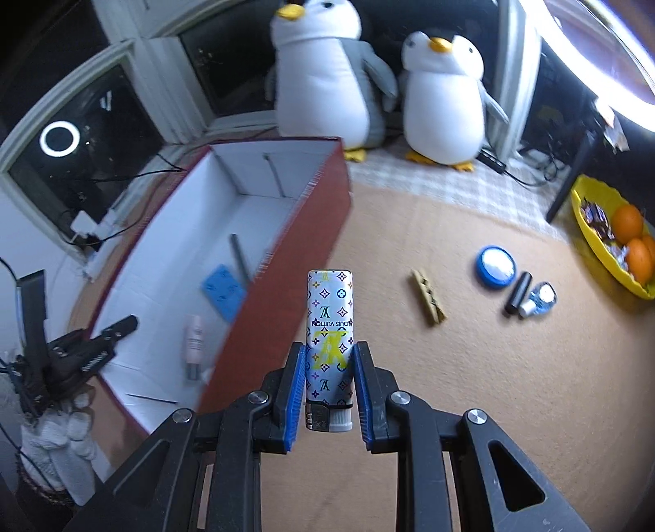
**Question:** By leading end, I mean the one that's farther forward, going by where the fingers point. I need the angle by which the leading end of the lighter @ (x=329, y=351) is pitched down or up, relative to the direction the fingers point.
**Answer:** 60 degrees up

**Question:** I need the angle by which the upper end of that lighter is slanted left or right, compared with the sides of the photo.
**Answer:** 1 degree right

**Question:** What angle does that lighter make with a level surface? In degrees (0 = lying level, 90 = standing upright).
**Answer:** 12 degrees

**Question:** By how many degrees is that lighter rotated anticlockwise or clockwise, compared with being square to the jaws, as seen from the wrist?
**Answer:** 1 degree clockwise

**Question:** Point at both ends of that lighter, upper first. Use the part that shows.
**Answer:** (x=330, y=270) and (x=328, y=431)

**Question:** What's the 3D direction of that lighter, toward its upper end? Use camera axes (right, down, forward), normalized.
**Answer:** x=0.01, y=-0.95, z=0.32

